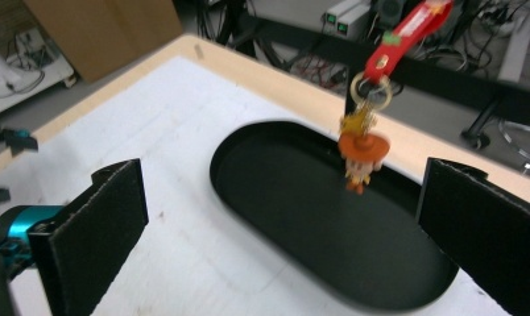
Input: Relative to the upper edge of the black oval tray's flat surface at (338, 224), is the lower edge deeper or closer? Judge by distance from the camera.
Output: closer
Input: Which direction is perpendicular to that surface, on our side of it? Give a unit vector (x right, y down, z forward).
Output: x=-0.14, y=-0.59, z=-0.79
